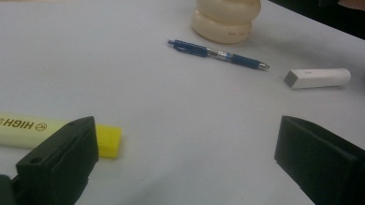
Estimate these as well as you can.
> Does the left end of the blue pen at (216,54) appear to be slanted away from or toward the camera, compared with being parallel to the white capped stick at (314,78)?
Away.
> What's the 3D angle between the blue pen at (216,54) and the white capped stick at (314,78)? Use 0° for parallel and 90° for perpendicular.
24 degrees.
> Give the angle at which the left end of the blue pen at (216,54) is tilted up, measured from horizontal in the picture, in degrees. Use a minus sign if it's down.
14
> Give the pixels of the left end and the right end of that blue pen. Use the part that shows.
(167,42) and (269,67)
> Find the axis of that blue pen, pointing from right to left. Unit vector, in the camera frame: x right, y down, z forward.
(-0.97, -0.25, -0.04)
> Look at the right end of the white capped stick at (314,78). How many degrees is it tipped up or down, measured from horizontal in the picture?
3 degrees up.
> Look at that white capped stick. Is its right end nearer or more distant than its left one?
More distant.
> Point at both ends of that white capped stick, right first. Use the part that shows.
(350,76) and (284,80)
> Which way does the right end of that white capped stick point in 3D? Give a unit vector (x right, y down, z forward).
(0.95, -0.06, 0.30)
